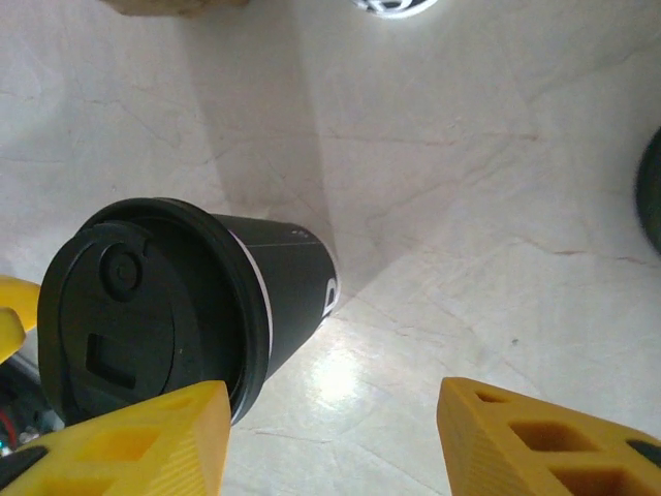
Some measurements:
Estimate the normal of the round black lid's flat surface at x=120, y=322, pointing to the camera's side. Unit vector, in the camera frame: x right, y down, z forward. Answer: x=-0.35, y=0.07, z=-0.93
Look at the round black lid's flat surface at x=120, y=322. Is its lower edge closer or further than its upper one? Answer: Further
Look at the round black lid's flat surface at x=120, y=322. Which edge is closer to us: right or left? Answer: The right edge
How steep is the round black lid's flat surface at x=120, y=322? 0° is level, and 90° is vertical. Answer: 2 deg
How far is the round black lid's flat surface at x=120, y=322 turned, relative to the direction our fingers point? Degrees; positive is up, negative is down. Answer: 22
